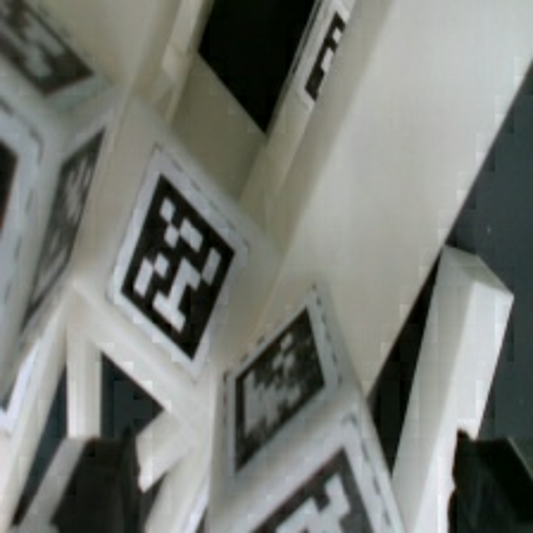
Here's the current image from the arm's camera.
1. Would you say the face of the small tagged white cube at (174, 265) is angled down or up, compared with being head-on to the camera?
Down
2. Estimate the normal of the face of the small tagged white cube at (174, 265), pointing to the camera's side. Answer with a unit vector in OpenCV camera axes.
(0.04, 0.36, -0.93)
